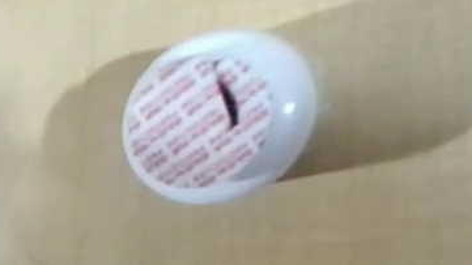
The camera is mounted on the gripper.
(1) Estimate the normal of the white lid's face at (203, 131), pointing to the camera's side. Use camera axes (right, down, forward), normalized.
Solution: [-0.22, 0.04, -0.97]
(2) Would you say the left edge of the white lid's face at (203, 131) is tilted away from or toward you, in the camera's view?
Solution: Away from me.
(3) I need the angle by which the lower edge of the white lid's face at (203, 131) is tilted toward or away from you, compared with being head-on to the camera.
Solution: 2 deg away from me.
